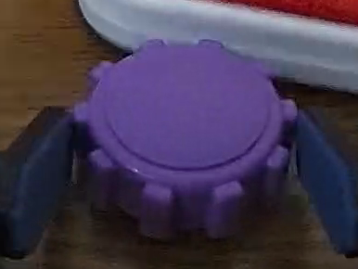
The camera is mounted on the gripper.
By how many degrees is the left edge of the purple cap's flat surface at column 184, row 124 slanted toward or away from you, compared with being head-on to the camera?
Away by 1 deg.

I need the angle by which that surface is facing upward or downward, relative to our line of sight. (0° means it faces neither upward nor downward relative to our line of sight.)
Up by 37 deg.

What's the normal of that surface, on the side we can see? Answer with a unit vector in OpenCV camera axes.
[-0.02, -0.59, -0.81]

